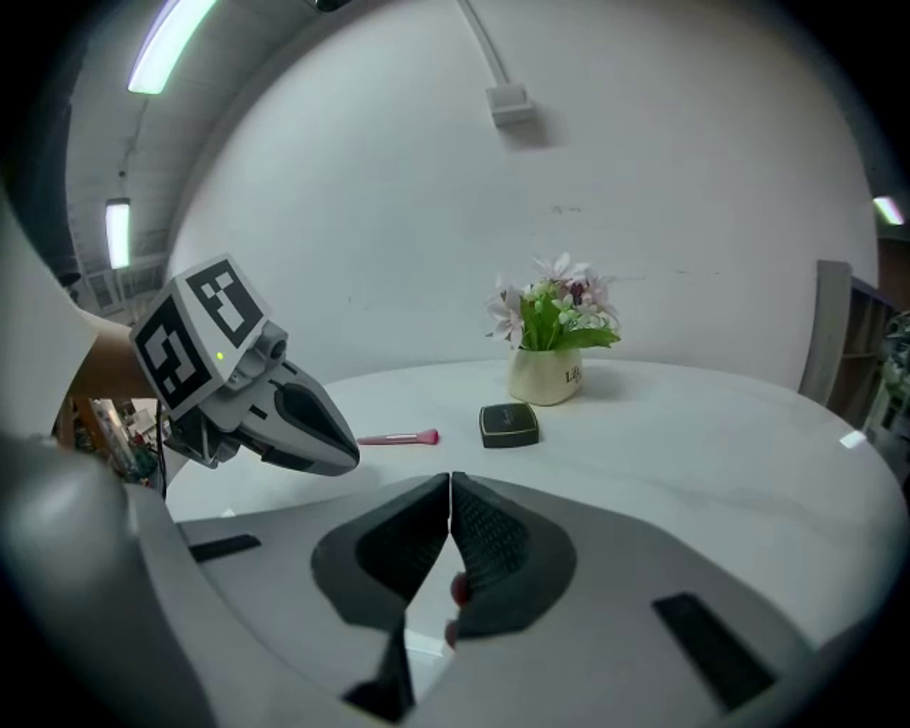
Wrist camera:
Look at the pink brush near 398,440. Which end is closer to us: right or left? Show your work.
Ends: right 439,437; left 357,442
Axis, left to right (right, down, forward): [0.97, -0.16, -0.17]
Result: The right end

